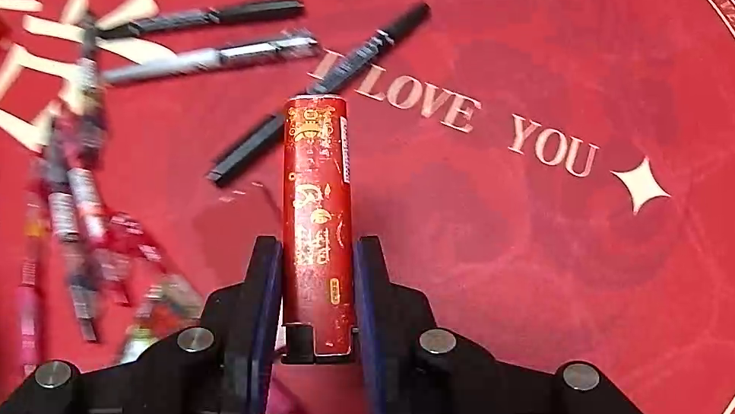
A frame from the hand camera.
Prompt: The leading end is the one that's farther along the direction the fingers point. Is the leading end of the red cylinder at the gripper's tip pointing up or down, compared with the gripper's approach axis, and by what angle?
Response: 39° up

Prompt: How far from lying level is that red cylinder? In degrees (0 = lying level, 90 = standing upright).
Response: 3°

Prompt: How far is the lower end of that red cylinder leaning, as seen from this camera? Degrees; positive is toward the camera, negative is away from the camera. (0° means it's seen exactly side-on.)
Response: 27

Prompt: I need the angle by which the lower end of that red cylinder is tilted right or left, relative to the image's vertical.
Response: 1° right

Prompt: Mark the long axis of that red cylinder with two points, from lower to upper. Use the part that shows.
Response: (320, 363) and (314, 95)

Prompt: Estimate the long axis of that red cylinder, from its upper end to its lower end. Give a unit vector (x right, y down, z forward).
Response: x=0.08, y=0.89, z=-0.45

